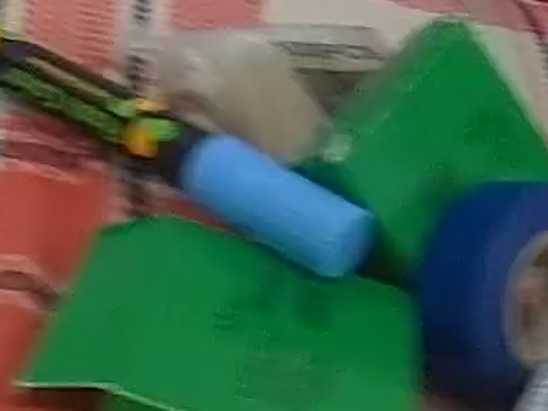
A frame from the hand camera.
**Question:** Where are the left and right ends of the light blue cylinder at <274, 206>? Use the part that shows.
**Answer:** <185, 153> and <362, 260>

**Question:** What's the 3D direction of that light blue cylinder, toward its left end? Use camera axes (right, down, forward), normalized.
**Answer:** (-0.80, -0.49, 0.34)

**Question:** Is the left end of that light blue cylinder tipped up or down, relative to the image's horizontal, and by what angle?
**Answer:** Up by 31 degrees.

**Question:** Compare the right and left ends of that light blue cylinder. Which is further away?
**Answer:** Left.

